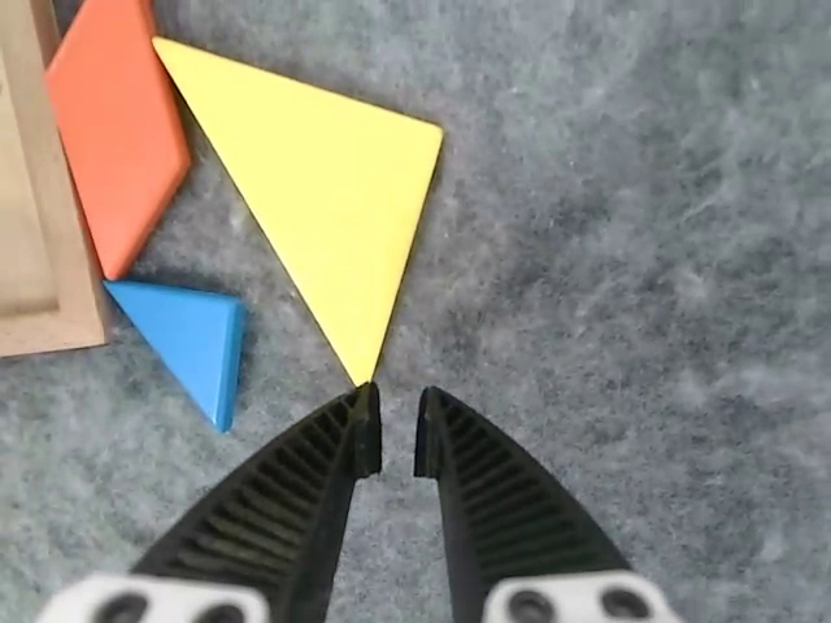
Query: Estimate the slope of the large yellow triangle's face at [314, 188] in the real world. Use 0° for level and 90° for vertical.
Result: 2°
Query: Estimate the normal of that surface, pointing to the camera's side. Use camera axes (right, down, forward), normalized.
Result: x=-0.03, y=0.20, z=-0.98
